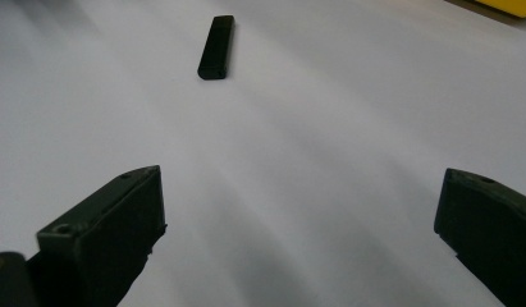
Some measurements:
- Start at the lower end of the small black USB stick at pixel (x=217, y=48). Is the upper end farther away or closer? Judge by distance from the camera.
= farther away
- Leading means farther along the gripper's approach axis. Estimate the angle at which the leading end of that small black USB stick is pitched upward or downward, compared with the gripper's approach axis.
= 40° up
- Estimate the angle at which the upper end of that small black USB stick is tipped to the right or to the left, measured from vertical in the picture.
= 12° right
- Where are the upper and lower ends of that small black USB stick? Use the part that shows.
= (x=225, y=13) and (x=210, y=80)
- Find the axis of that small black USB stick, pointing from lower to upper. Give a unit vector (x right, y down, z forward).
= (0.05, -0.85, 0.52)
